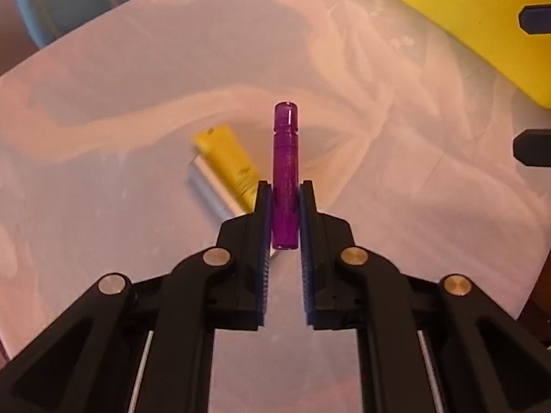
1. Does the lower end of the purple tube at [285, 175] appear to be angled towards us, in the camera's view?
Yep.
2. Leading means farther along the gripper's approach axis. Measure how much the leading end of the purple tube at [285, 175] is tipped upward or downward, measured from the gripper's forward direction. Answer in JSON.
{"direction": "up", "degrees": 34}
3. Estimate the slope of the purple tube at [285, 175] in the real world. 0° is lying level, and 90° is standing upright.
3°.
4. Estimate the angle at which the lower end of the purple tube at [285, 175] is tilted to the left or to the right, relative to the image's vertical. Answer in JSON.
{"direction": "none", "degrees": 0}
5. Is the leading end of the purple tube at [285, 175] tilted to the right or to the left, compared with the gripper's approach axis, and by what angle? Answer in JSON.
{"direction": "right", "degrees": 1}
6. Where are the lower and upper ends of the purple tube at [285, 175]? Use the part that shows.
[285, 249] and [286, 102]
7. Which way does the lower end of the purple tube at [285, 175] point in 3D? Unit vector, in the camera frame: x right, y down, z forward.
(-0.02, 0.91, -0.41)
